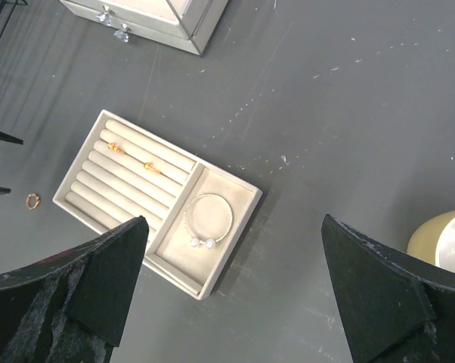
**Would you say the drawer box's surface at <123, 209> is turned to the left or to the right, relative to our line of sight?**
left

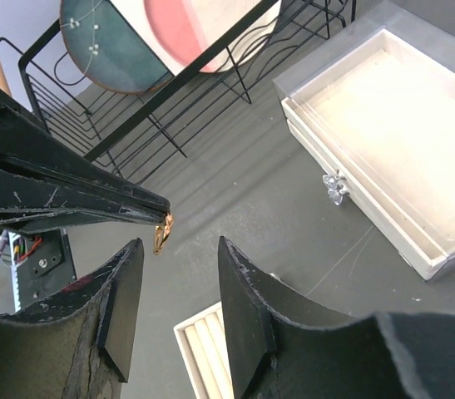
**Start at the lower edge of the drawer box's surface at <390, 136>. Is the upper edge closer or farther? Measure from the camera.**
farther

